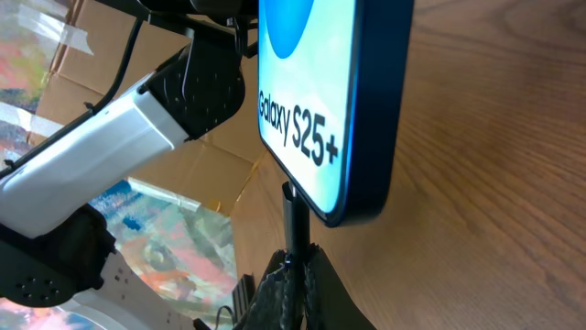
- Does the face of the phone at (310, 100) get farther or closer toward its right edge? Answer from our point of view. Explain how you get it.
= Normal (right, down, forward): x=-0.94, y=0.05, z=-0.34
Result: Closer.
